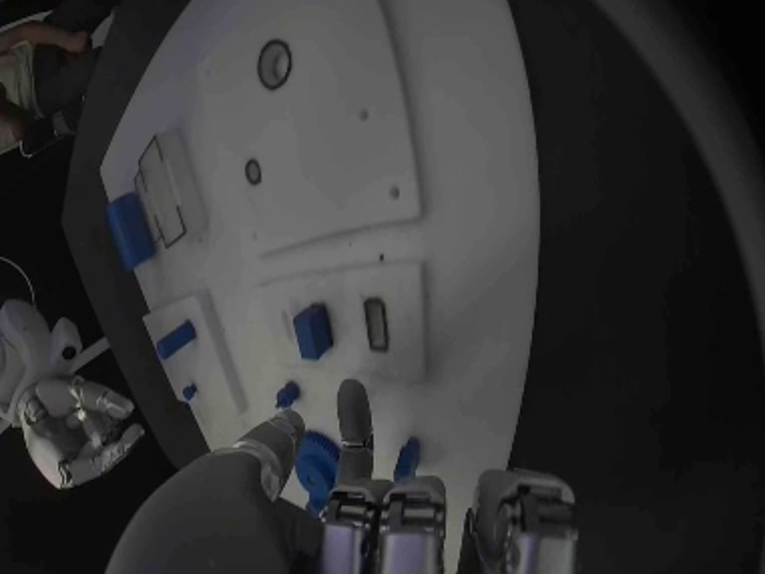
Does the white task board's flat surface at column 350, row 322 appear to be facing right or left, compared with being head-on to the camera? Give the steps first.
Normal (right, down, forward): [-0.39, 0.32, -0.87]
Result: Left
